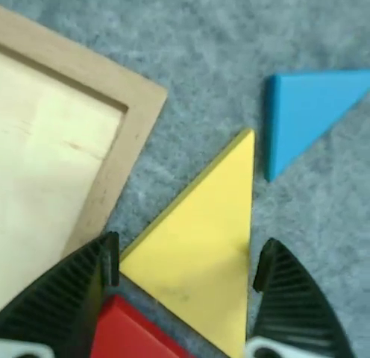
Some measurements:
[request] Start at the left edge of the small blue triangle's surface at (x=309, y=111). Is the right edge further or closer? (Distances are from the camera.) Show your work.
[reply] Normal (right, down, forward): (0.10, 0.29, -0.95)
Result: further
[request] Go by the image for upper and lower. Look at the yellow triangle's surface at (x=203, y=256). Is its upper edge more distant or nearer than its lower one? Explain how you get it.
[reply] Normal (right, down, forward): (0.13, 0.29, -0.95)
Result: nearer
